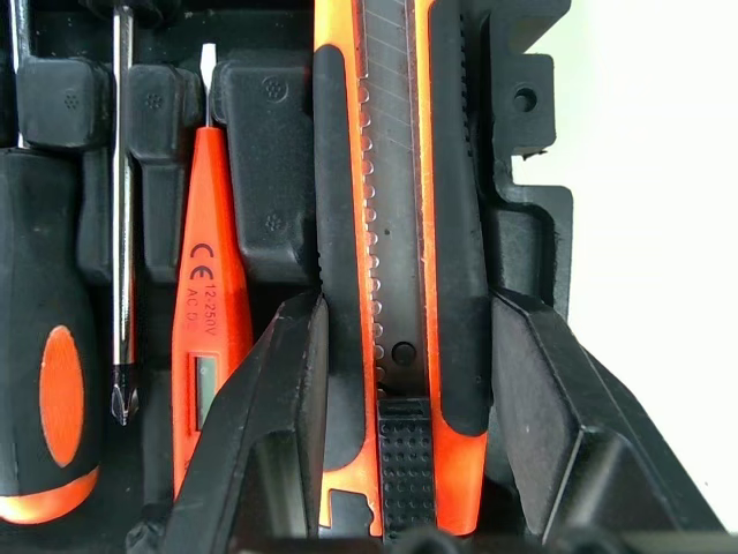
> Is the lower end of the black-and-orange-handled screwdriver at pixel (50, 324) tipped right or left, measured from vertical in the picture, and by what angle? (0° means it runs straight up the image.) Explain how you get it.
Ends: lower (63, 515); upper (38, 138)
Result: Right by 4°.
